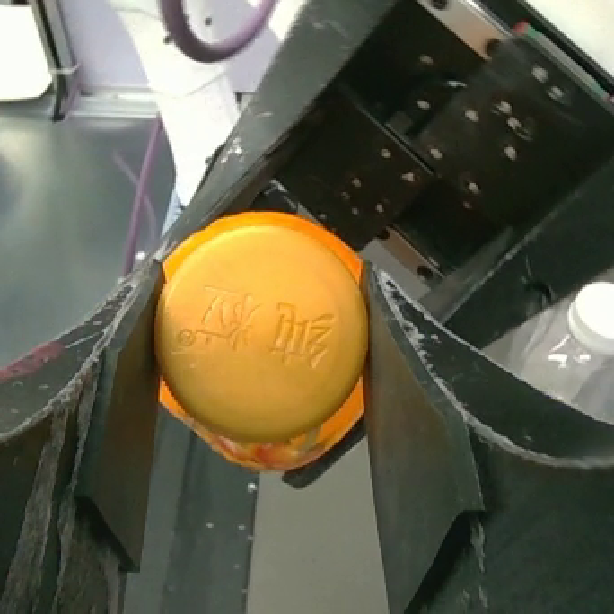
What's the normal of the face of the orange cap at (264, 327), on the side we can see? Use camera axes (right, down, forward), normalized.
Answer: x=0.04, y=0.00, z=-1.00
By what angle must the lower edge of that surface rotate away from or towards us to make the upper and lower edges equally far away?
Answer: turn it towards us by 2°
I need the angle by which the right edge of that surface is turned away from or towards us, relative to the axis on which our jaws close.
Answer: towards us by 1°
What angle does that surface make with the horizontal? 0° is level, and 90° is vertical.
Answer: 34°
